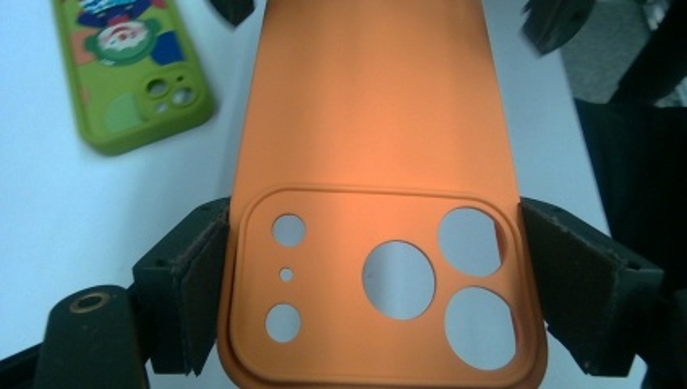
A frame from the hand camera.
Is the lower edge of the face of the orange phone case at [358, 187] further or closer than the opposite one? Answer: Closer.
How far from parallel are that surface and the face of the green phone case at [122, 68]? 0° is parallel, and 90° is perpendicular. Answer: 3°.
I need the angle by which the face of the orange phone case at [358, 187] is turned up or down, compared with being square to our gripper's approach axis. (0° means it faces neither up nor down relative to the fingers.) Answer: 39° up.
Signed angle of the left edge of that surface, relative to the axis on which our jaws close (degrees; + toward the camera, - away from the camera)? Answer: 3
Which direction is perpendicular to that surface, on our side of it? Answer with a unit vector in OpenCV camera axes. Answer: (0.05, -0.36, -0.93)
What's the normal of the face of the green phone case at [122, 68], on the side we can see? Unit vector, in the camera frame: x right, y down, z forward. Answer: (0.01, -0.40, -0.92)
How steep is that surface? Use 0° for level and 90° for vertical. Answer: 1°.
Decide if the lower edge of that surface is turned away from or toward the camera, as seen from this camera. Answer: Toward.
